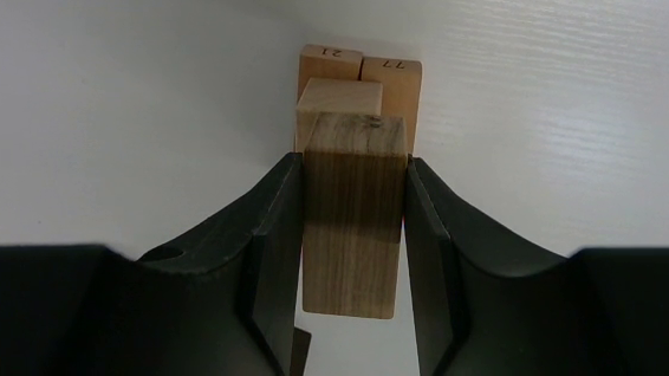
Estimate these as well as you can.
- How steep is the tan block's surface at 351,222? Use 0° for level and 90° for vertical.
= 12 degrees
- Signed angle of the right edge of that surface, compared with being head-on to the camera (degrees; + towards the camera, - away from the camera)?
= 6
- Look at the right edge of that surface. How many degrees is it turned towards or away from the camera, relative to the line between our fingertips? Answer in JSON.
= {"direction": "towards", "degrees": 5}
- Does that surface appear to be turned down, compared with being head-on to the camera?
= yes
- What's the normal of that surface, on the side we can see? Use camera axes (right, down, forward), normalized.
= x=-0.12, y=0.40, z=-0.91
